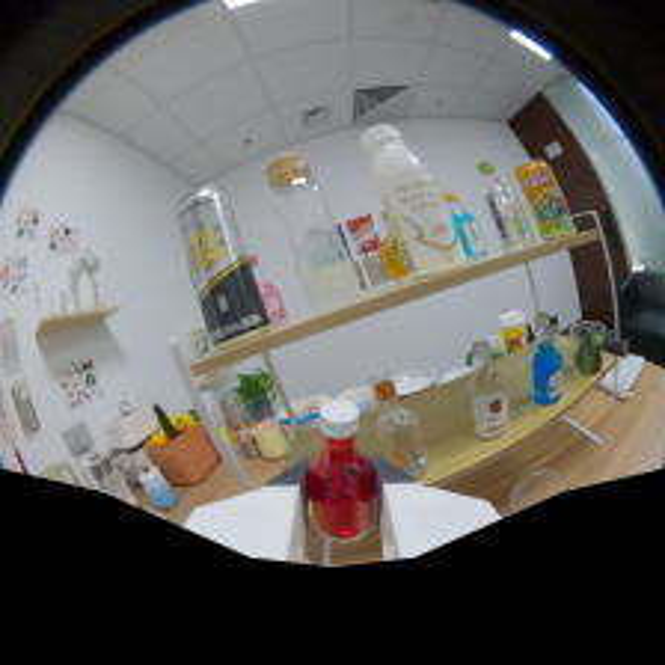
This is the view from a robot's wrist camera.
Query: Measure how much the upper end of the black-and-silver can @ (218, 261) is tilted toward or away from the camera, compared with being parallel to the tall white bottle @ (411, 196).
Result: Toward the camera by 5 degrees.
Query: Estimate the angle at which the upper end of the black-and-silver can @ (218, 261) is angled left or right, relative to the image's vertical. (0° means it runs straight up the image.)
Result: Left by 15 degrees.
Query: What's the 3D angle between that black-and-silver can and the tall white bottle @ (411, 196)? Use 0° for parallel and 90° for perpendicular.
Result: 5 degrees.
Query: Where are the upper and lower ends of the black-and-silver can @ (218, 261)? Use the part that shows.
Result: (201, 187) and (242, 335)
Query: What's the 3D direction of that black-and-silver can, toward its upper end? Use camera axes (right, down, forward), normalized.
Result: x=-0.32, y=-0.94, z=-0.11
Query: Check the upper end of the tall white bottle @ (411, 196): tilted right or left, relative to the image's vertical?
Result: Left.
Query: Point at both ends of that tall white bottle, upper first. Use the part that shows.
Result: (370, 128) and (445, 269)
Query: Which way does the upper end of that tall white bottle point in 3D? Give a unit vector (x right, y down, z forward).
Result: x=-0.35, y=-0.93, z=-0.03
